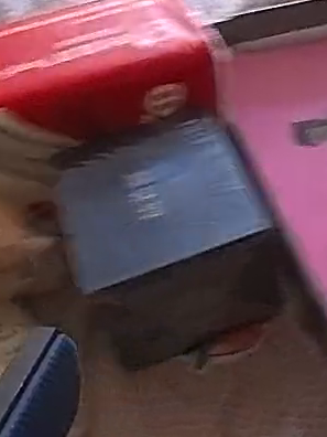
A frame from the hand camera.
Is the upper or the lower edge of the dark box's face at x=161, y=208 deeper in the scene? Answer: The upper edge.
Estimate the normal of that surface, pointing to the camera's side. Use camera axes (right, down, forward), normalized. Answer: [-0.16, -0.58, -0.80]
